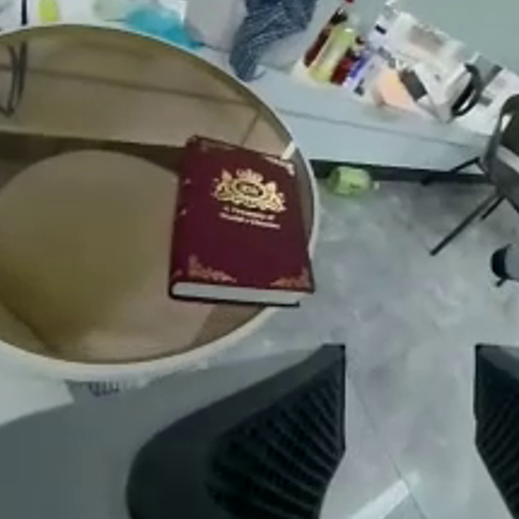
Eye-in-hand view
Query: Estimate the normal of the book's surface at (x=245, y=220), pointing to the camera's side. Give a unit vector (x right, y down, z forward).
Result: (0.33, -0.50, -0.80)
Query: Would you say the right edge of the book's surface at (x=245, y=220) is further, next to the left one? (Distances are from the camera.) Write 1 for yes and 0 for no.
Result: 1
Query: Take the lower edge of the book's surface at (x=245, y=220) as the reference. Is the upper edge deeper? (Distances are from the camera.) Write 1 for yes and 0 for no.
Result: 1
